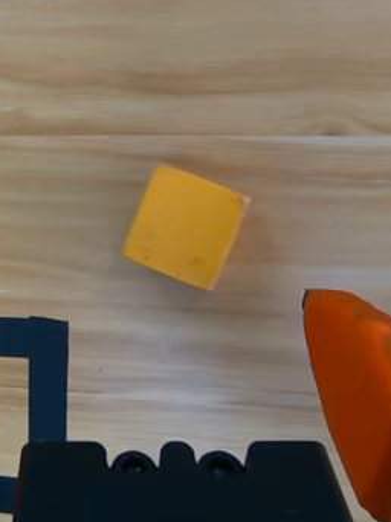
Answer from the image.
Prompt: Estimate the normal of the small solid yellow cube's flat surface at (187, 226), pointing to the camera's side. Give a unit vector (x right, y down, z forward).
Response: x=-0.07, y=0.09, z=-0.99

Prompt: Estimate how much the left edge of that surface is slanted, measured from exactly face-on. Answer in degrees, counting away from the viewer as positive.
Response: 5

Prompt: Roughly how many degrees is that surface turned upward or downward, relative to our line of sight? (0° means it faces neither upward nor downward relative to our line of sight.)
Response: 2° down

